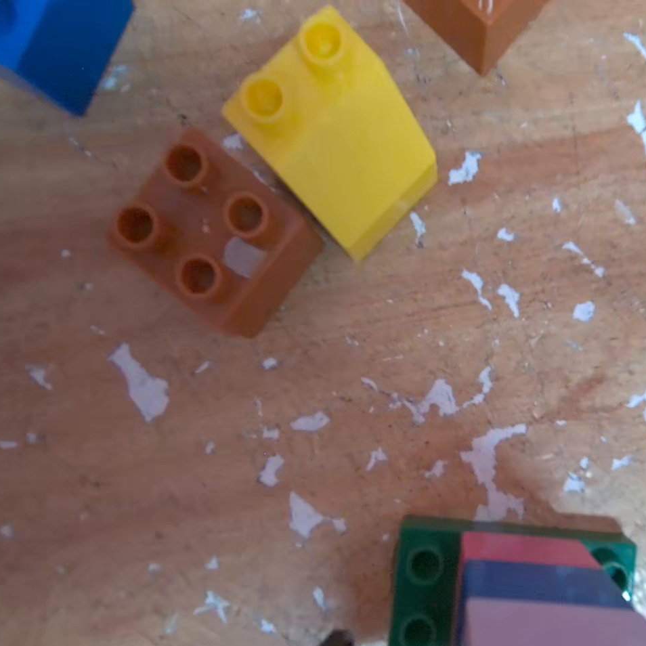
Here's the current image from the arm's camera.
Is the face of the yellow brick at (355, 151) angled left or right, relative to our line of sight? Right.
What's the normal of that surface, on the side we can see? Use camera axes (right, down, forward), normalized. x=0.21, y=0.30, z=-0.93
